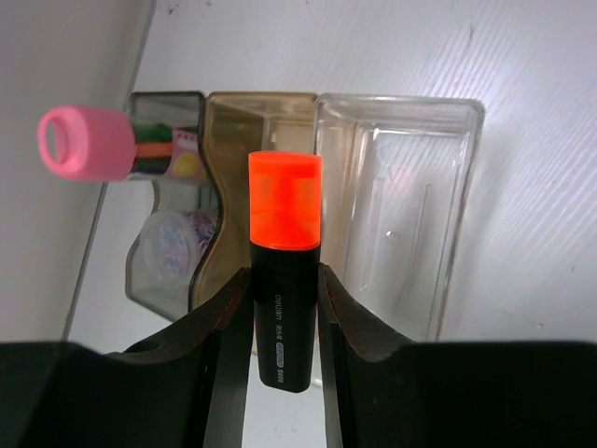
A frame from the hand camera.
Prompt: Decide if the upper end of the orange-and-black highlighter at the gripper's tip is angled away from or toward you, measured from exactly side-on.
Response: toward

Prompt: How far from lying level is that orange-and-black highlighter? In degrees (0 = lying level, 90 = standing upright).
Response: 12 deg

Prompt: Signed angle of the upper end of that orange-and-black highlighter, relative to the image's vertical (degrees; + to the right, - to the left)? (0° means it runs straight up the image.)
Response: 0

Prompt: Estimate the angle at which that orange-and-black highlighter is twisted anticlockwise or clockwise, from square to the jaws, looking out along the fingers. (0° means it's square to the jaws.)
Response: 2 deg clockwise

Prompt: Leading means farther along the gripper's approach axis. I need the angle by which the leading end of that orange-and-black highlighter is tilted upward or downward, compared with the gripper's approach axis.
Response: 61 deg up

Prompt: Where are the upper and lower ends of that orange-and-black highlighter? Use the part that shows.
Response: (286, 151) and (287, 392)

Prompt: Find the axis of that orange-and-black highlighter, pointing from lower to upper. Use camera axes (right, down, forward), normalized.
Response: x=0.01, y=-0.93, z=-0.36

